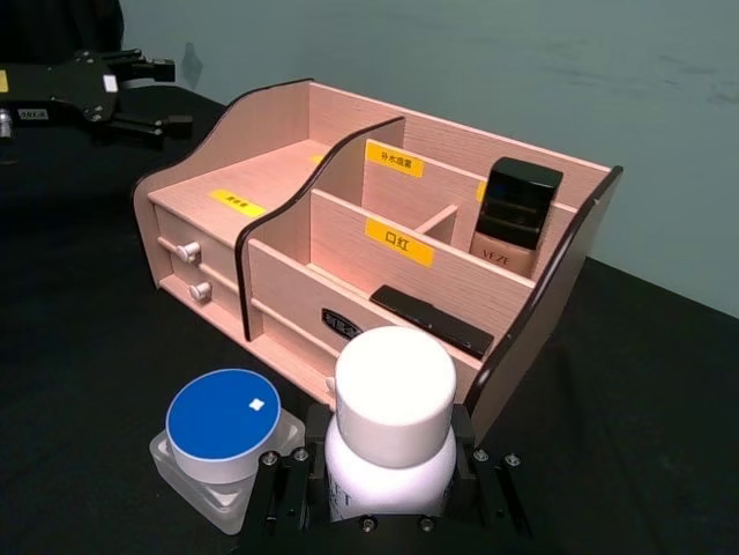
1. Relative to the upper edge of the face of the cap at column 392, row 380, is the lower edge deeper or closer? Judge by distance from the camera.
closer
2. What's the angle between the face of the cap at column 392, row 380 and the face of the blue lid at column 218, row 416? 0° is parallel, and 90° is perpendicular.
4 deg
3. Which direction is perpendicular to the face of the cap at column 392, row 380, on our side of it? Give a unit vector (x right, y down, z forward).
x=-0.01, y=-0.77, z=-0.63
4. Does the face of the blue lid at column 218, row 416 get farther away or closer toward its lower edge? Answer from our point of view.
closer
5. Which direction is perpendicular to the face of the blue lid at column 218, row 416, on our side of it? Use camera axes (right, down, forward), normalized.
x=0.05, y=-0.80, z=-0.60
